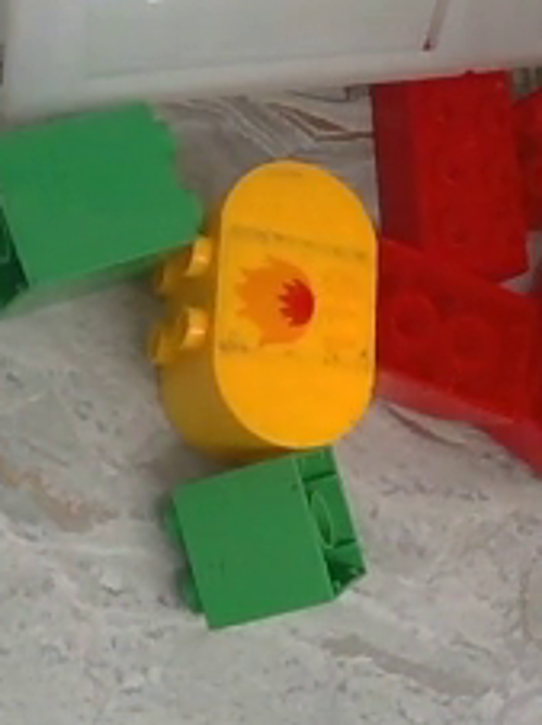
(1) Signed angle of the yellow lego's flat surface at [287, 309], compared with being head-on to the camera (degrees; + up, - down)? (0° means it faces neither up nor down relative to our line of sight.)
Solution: 15
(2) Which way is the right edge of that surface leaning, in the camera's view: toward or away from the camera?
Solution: Away from the camera.
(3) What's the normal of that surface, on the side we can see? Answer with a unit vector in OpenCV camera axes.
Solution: x=0.40, y=-0.19, z=-0.90
